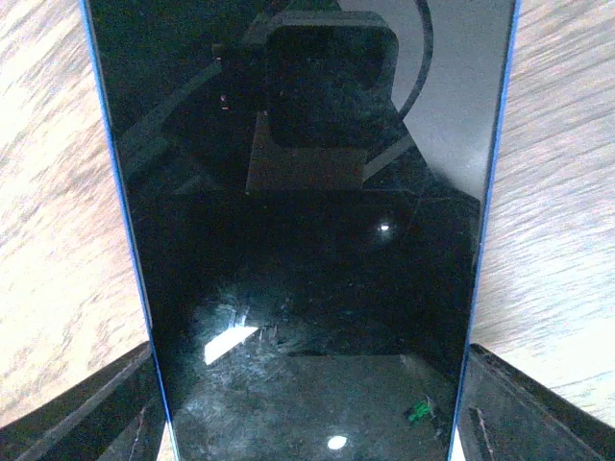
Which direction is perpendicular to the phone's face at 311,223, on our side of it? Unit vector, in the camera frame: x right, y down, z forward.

(0.00, 0.32, -0.95)

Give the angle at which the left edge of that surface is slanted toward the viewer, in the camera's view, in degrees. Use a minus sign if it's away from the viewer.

1

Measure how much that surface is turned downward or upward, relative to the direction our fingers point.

Up by 6°.

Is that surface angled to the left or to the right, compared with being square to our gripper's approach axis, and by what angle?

Right by 1°.

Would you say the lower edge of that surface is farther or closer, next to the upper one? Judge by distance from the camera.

Farther.

